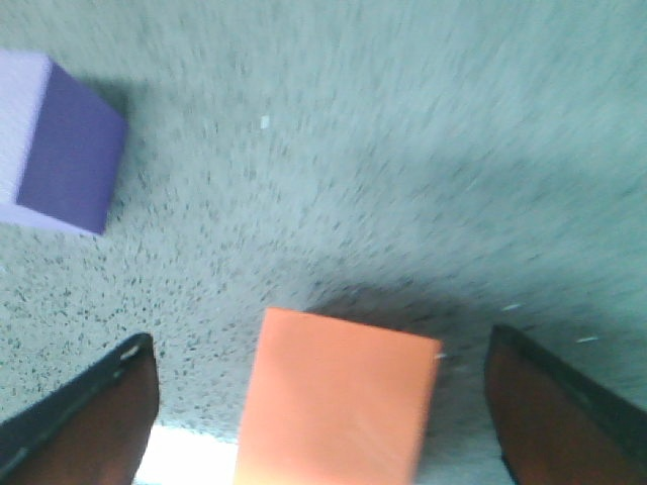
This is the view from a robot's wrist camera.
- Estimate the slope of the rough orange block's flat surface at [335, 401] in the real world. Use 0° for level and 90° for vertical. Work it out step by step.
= Normal (right, down, forward): (-0.16, -0.16, -0.97)
Up: (-0.12, -0.18, -0.98)
Result: 2°
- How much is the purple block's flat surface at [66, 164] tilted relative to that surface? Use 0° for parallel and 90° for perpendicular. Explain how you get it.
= Normal (right, down, forward): (0.98, 0.15, -0.13)
Other normal: (-0.16, -0.16, -0.97)
Result: 87°
